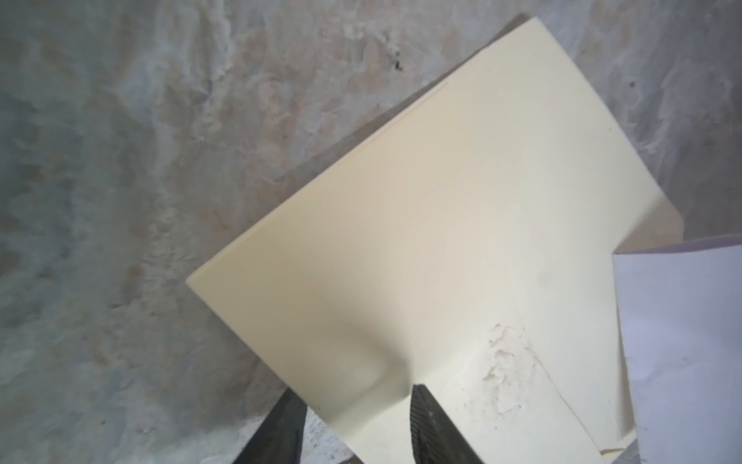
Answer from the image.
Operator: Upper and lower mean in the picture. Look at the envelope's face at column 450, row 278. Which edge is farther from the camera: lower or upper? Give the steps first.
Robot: Normal (right, down, forward): [0.25, 0.15, -0.96]
Result: lower
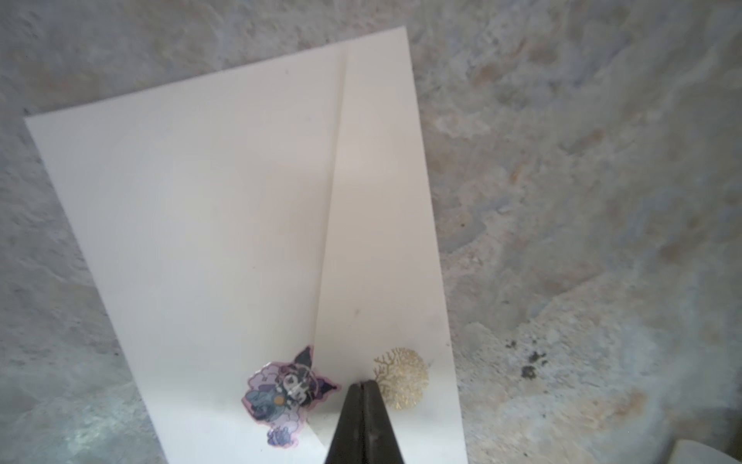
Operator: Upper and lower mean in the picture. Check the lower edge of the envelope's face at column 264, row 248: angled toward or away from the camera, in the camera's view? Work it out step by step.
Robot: Normal (right, down, forward): [0.08, 0.13, -0.99]
Result: away
